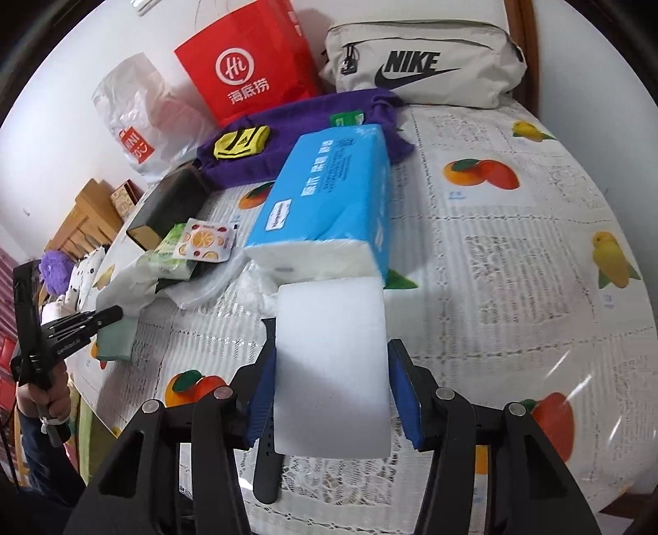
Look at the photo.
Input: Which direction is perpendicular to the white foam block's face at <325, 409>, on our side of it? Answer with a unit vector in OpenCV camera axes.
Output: [-0.24, -0.33, -0.91]
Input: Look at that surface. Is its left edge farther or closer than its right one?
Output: Farther
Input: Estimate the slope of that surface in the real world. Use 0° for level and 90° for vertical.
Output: 16 deg
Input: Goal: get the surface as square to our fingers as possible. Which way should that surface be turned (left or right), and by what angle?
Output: Turn it 15 deg right
